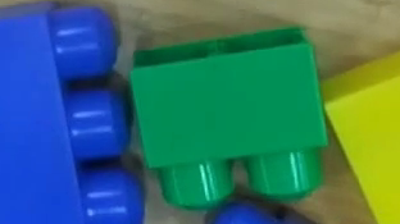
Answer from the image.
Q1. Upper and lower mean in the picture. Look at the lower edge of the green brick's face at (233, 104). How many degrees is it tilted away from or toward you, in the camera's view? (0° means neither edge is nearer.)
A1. 13 degrees away

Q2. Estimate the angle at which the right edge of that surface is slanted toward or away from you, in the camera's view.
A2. 2 degrees away

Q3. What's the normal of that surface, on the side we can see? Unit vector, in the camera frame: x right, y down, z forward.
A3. (0.01, 0.23, -0.97)

